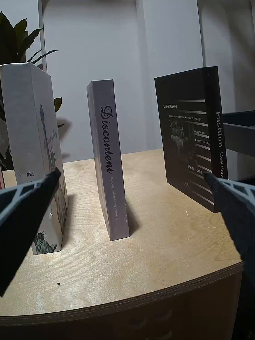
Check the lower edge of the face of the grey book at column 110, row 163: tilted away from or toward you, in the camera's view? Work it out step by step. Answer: Normal (right, down, forward): (0.18, 0.31, -0.93)
Result: Away from me.
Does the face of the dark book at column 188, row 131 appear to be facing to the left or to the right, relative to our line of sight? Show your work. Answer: Normal (right, down, forward): (-0.93, 0.24, -0.27)
Result: To the left.
